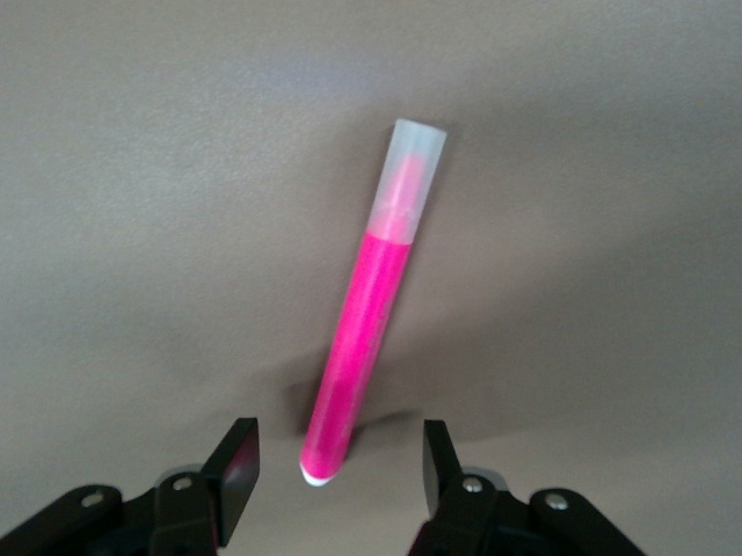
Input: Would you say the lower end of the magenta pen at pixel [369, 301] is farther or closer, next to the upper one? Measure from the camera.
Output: farther
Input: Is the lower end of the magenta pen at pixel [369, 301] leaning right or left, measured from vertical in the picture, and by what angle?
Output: 16 degrees left
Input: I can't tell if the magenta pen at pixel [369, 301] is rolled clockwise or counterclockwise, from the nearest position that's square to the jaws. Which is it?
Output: clockwise
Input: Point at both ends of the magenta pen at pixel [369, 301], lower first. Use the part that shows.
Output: [315, 485] and [421, 123]
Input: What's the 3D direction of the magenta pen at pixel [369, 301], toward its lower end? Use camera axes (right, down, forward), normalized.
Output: (-0.27, 0.93, 0.24)
